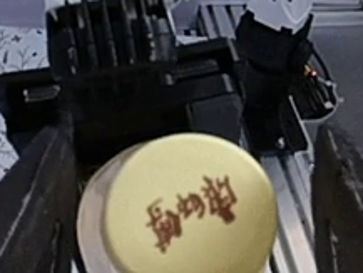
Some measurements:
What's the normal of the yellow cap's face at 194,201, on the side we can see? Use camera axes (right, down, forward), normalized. (0.21, -0.35, -0.91)
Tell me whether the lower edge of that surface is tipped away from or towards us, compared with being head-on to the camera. towards
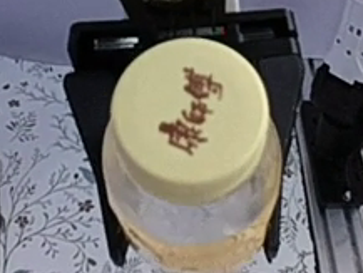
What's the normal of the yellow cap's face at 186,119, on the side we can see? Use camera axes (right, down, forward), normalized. (-0.06, -0.33, -0.94)
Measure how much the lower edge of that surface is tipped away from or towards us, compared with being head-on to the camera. 21 degrees towards
